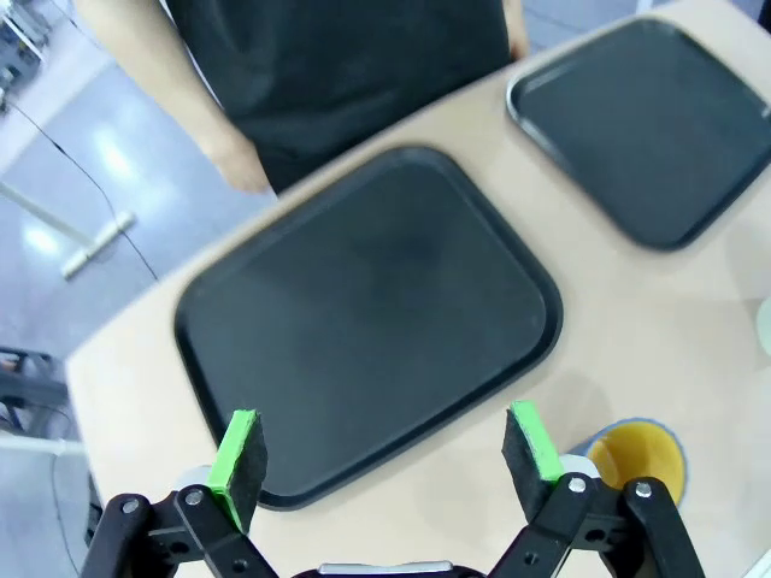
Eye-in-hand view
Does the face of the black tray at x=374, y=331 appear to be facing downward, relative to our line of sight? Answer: no
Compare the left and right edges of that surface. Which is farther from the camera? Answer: the left edge
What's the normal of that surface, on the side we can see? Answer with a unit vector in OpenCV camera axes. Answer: [-0.19, -0.32, -0.93]
